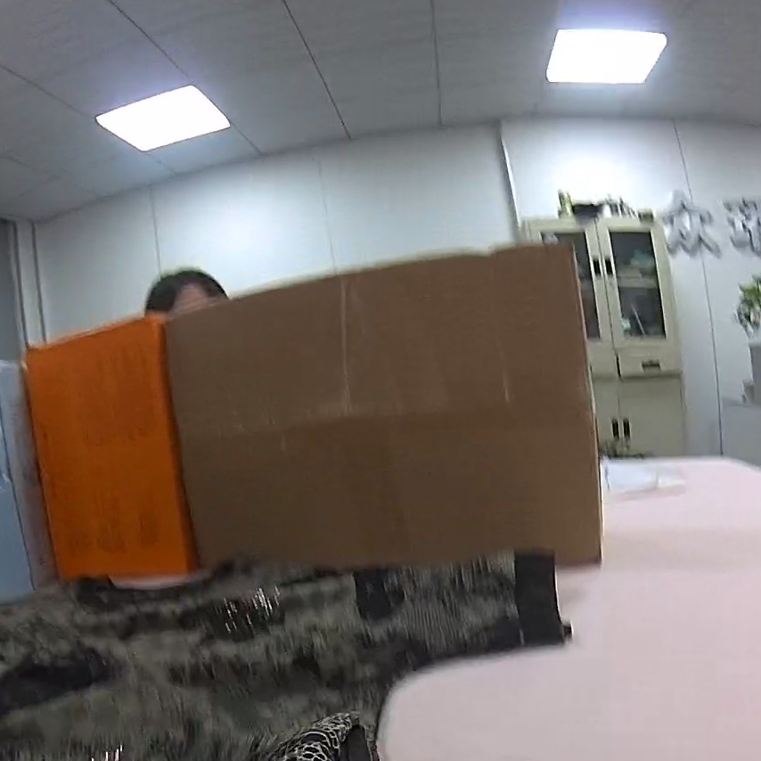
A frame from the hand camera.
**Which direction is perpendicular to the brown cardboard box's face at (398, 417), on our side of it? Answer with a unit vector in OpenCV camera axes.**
[-0.33, 0.01, -0.95]

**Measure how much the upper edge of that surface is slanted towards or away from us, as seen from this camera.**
Towards by 4°.

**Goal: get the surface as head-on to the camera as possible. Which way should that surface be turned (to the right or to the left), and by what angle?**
Turn it right by 18°.

